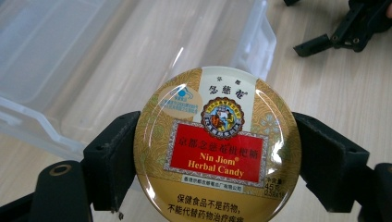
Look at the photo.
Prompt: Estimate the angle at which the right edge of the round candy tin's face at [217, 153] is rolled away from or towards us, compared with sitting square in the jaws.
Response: 0°

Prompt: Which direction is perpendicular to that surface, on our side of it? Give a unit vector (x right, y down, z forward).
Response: (-0.01, -0.16, -0.99)

